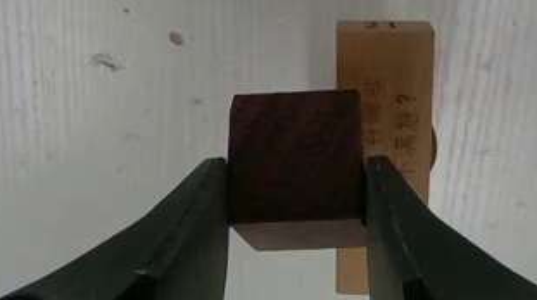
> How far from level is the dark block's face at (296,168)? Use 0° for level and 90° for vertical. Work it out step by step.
Normal (right, down, forward): (-0.13, -0.23, -0.97)
Up: (-0.11, 0.38, -0.92)
Result: 35 degrees
